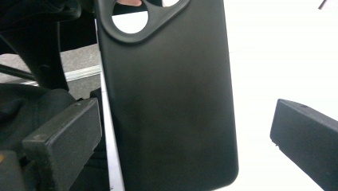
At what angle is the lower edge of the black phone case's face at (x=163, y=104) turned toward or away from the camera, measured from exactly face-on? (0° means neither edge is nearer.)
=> 8 deg away from the camera
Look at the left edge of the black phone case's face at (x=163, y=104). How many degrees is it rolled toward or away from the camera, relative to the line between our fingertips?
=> 7 deg toward the camera
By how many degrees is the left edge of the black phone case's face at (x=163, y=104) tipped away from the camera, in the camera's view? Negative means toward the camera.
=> -5
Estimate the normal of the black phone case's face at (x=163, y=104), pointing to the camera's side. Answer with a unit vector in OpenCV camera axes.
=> x=0.12, y=0.09, z=-0.99
